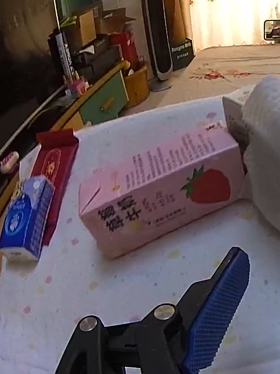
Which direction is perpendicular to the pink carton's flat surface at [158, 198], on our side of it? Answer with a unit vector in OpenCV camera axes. [0.09, 0.55, -0.83]
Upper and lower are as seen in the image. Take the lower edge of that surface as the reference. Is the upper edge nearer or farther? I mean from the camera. nearer
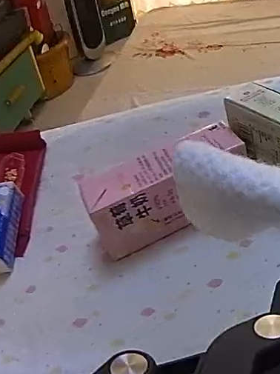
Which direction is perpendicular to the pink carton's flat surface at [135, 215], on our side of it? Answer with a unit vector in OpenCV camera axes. [0.28, 0.48, -0.83]
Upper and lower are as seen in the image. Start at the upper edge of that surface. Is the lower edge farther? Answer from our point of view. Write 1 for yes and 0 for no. 1
